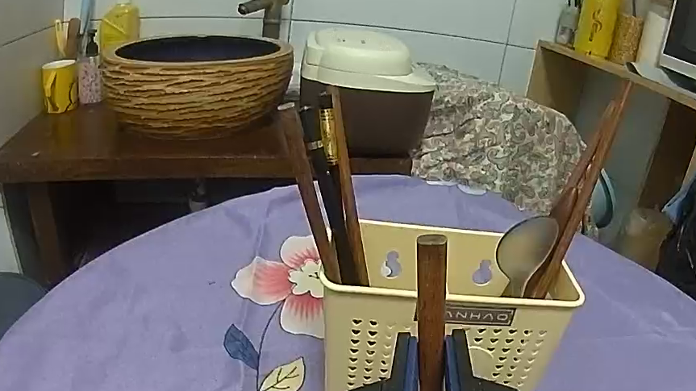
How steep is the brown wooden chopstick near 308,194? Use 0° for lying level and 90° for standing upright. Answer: 72 degrees
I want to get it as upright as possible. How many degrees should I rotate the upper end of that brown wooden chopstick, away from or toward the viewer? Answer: turn it 1 degree away from the viewer
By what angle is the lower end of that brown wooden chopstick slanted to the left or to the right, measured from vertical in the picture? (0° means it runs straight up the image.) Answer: 16 degrees to the right
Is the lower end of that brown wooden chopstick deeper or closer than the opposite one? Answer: deeper
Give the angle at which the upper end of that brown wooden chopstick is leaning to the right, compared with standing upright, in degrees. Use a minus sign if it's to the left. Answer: -18
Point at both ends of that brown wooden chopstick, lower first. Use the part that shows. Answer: 336,284 and 283,104
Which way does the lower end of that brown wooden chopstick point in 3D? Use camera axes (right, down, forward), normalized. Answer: (0.22, 0.86, 0.46)
